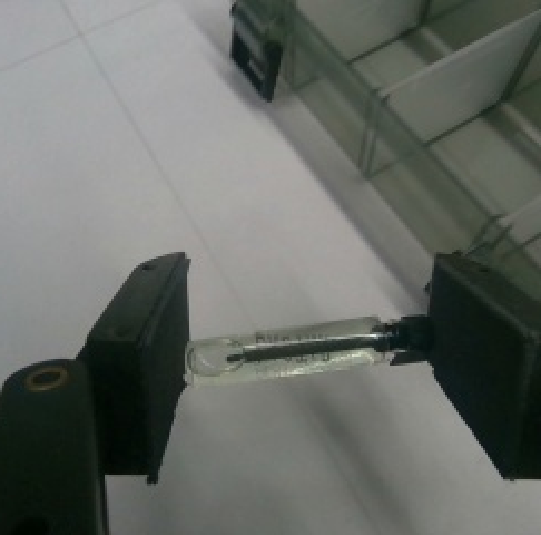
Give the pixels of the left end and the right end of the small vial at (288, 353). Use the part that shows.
(184, 365) and (394, 340)
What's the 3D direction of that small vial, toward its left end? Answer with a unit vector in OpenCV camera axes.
(-0.99, 0.12, -0.01)
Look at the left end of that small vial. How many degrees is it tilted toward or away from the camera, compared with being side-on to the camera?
1 degree toward the camera
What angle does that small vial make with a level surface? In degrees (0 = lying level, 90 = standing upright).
1 degree
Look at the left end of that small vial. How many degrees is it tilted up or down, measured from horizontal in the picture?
7 degrees down
